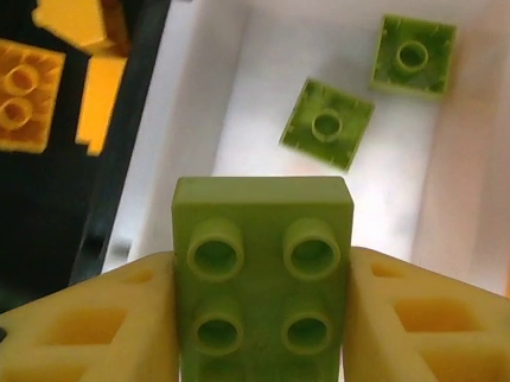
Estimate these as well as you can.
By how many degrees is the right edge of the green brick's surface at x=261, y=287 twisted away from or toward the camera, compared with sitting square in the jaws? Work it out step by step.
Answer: Normal (right, down, forward): (0.01, 0.41, -0.91)
Line between the fingertips: (1.00, -0.02, 0.00)
Result: 0 degrees
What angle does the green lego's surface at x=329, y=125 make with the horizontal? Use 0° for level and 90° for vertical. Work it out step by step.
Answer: Normal (right, down, forward): (-0.10, -0.04, -0.99)
Up: (-0.13, 0.02, -0.99)
Result: 4 degrees
